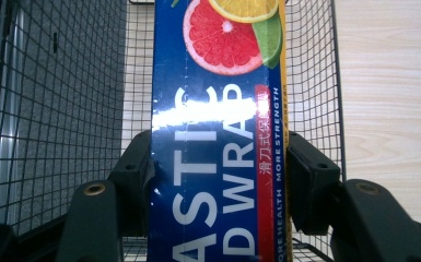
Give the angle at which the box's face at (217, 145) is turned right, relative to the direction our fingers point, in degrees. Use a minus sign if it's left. -5
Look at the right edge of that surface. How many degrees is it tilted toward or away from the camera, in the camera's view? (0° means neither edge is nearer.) away from the camera by 1°
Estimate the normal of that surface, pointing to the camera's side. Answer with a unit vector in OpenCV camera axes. [0.00, -0.14, -0.99]
